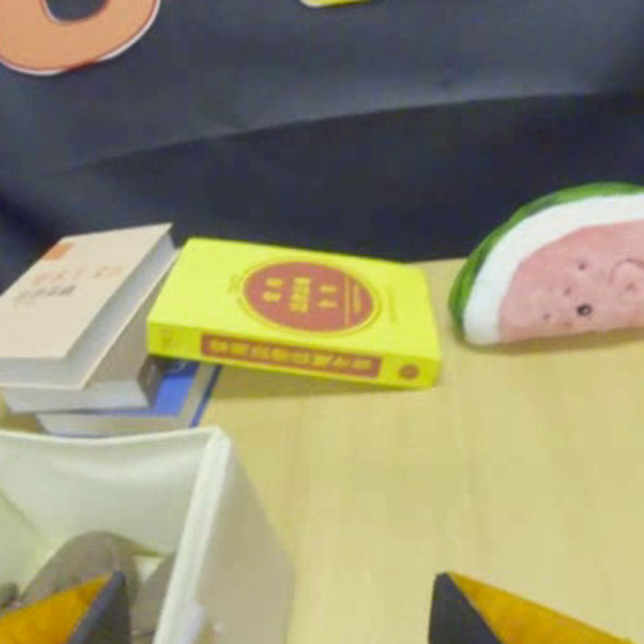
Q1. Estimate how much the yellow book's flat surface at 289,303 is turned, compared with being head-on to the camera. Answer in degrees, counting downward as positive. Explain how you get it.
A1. Normal (right, down, forward): [0.13, -0.78, -0.62]
Result: -53

